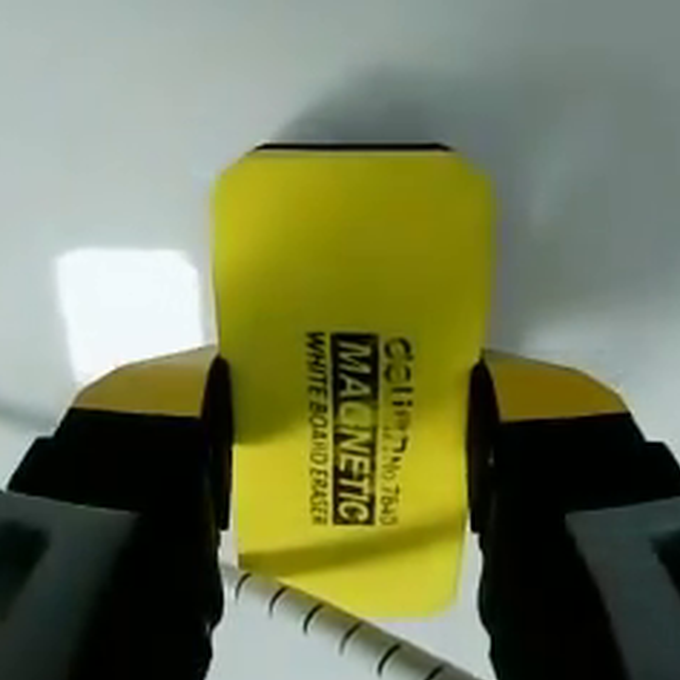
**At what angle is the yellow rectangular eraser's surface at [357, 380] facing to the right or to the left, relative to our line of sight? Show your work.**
Normal (right, down, forward): x=-0.06, y=0.36, z=-0.93
Result: To the left by 2 degrees

